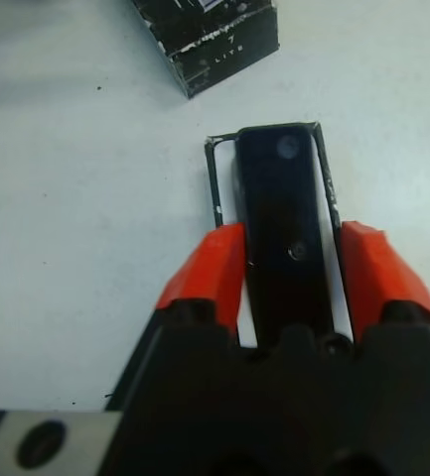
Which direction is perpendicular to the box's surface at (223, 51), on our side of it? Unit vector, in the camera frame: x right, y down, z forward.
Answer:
[0.49, 0.81, -0.32]
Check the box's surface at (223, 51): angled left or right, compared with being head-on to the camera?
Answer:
right
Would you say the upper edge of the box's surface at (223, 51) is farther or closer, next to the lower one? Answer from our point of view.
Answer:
closer
